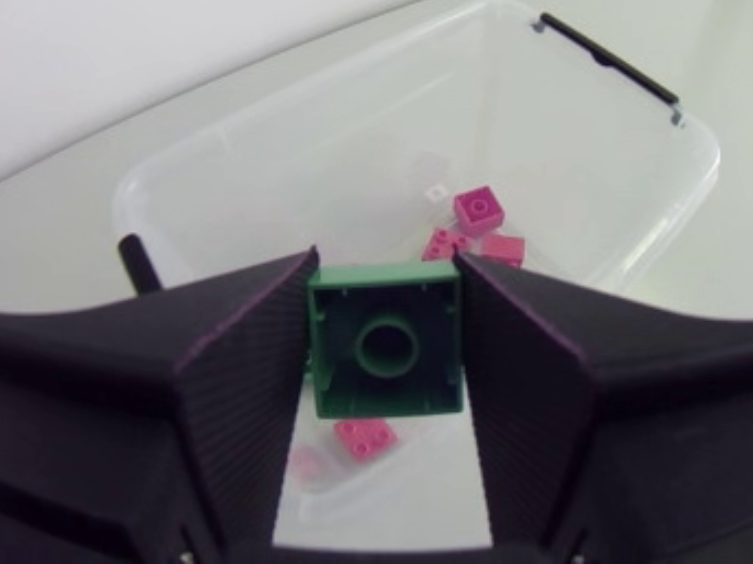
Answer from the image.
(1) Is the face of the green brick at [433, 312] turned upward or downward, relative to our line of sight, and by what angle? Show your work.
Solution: Normal (right, down, forward): (-0.07, 0.35, -0.93)
Result: 24 deg down.
